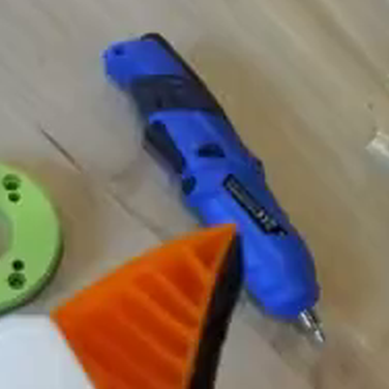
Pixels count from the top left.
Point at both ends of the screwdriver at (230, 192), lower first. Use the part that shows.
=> (328, 337) and (125, 37)
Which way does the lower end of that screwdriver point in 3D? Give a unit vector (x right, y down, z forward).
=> [0.54, 0.82, -0.20]
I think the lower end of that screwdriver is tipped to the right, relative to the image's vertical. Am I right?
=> yes
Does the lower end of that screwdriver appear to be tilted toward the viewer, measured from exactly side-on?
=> yes
